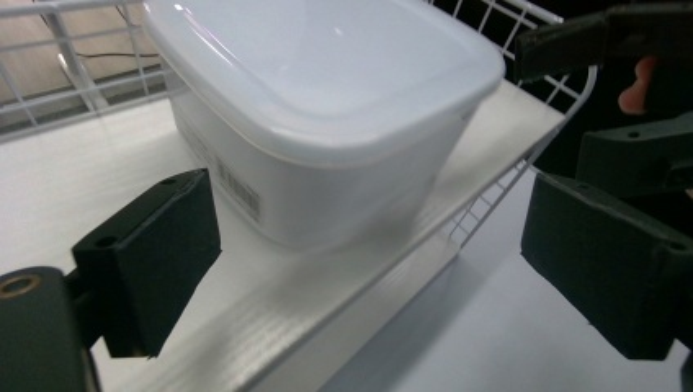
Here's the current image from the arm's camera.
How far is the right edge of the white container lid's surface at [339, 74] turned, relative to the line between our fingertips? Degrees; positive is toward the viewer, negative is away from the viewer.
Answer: -10
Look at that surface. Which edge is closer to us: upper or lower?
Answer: Lower
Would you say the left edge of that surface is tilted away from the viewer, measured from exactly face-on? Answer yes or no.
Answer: No
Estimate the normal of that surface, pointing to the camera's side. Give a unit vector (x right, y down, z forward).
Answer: x=0.18, y=-0.63, z=-0.76
